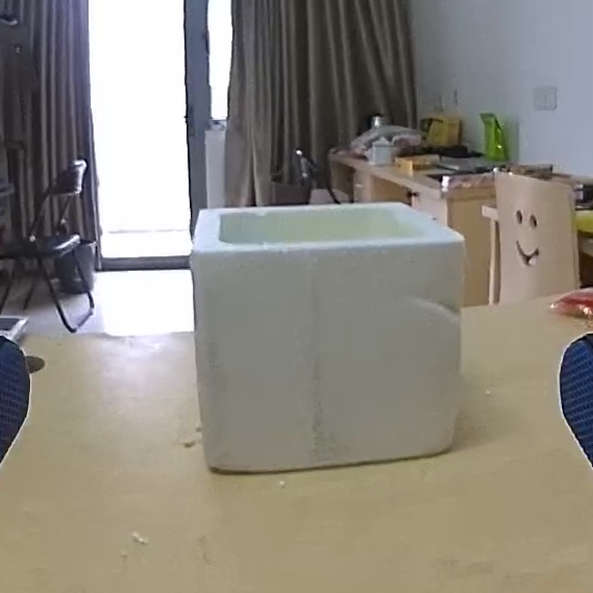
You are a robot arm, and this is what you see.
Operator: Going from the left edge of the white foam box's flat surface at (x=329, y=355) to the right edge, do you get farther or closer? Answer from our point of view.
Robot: farther
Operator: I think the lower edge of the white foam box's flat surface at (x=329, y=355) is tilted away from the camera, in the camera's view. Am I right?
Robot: yes
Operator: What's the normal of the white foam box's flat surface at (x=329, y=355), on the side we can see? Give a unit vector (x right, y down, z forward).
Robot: x=0.11, y=0.29, z=-0.95
